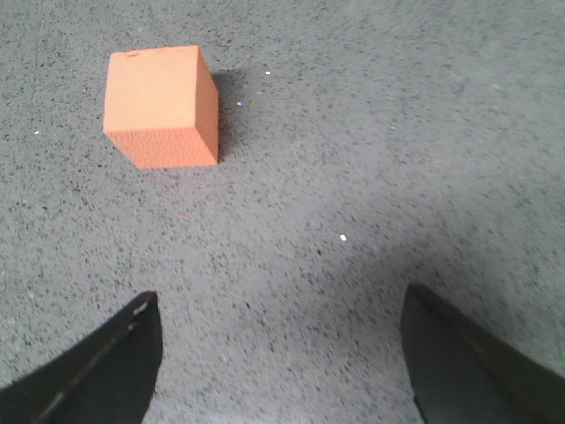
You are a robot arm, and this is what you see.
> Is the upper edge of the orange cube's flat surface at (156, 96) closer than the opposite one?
No.
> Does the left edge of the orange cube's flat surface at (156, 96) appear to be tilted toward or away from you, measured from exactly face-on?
Away.
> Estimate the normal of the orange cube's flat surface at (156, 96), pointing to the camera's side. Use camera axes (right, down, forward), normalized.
(-0.08, -0.32, -0.95)
